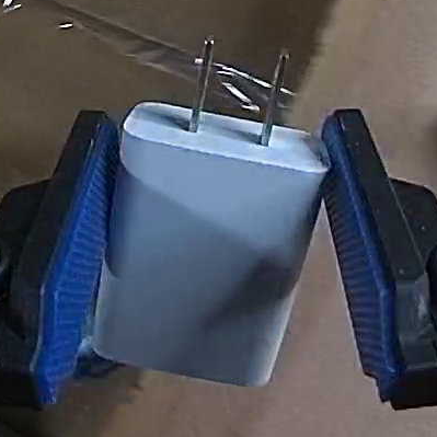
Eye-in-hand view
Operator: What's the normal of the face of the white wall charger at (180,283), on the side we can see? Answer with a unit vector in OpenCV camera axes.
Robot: x=-0.12, y=0.49, z=-0.86
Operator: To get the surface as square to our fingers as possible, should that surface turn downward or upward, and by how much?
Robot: Turn it 7 degrees down
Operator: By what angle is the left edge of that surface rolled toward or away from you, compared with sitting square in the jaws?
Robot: 7 degrees away
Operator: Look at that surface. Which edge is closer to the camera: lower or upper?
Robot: Upper
